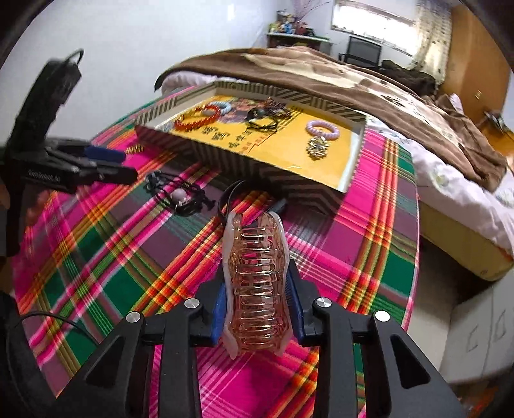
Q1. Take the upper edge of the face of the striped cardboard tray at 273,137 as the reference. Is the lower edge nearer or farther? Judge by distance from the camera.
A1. nearer

